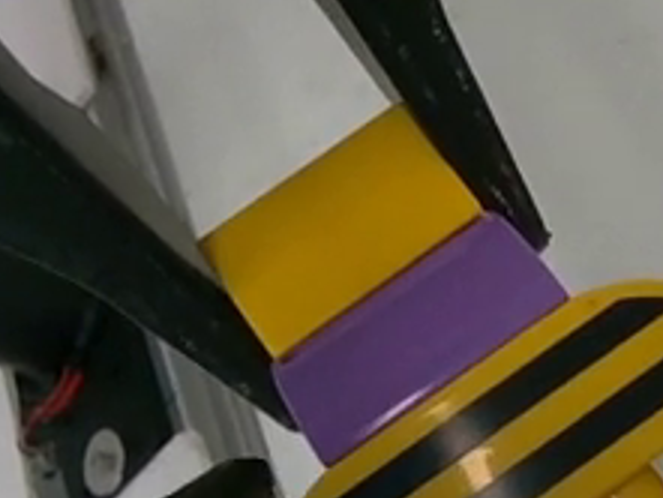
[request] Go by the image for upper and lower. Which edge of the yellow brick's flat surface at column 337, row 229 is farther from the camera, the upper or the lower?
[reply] The upper edge
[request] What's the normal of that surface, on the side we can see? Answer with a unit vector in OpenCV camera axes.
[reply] (-0.29, -0.38, -0.88)
